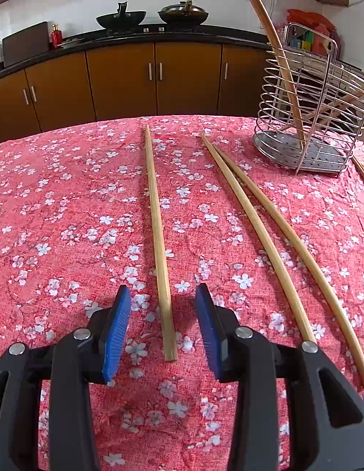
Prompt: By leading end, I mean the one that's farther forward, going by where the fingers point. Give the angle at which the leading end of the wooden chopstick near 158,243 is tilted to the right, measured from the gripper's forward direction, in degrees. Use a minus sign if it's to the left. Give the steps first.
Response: Ends: upper 147,124; lower 171,361
Axis, lower to upper (right, down, forward): [-0.15, -0.78, 0.61]
Fingers: [-0.09, -0.26, 0.96]
Result: -7

